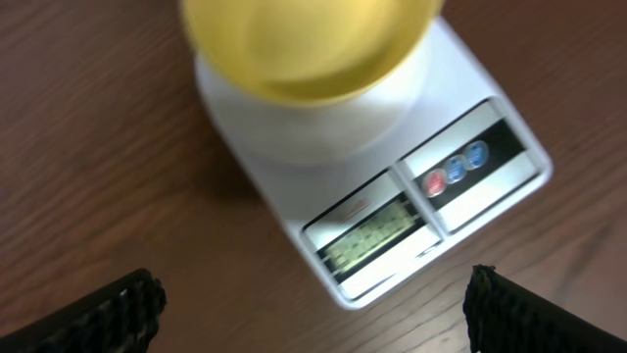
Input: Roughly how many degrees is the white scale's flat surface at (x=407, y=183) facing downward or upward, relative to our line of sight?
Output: down by 1 degree
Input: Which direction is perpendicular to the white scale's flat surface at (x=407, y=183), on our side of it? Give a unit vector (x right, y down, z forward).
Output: [-0.08, 0.00, -1.00]
